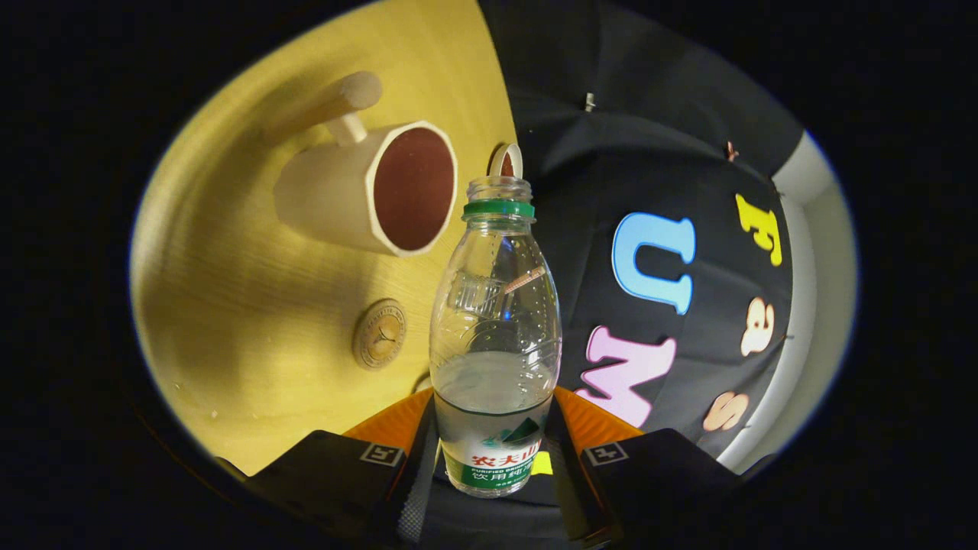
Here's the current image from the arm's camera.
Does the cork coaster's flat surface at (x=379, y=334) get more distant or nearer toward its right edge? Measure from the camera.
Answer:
more distant
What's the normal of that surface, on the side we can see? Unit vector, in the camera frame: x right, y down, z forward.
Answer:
[0.94, 0.05, -0.33]
